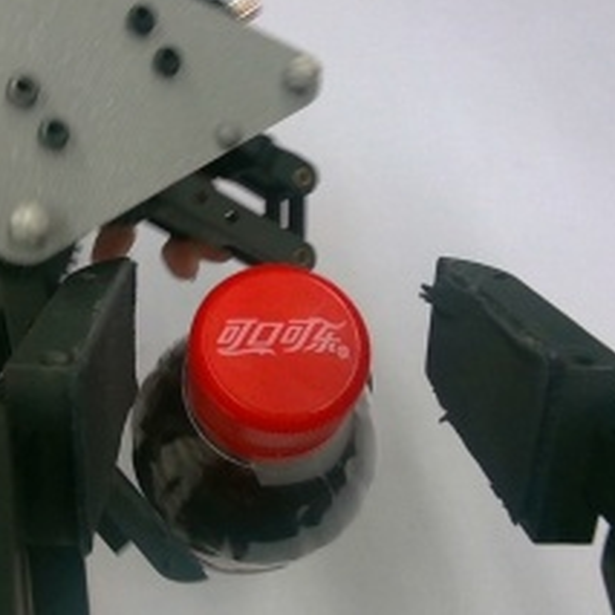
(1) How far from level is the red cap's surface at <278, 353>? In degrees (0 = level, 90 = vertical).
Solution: 5 degrees
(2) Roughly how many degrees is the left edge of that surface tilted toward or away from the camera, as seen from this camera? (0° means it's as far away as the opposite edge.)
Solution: 7 degrees toward
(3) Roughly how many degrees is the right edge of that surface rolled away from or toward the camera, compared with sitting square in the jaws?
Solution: 2 degrees away
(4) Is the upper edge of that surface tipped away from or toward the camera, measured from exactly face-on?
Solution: away
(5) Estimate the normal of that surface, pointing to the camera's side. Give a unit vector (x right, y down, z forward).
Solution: (0.17, -0.31, -0.94)
